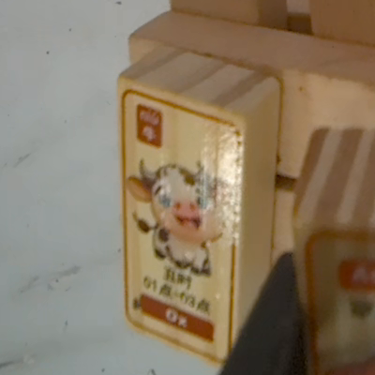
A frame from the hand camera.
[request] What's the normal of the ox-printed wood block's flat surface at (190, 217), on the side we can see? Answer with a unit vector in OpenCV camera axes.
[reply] x=-0.55, y=0.53, z=-0.64
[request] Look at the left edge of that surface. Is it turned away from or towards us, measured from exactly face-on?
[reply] away
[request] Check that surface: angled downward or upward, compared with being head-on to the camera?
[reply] down
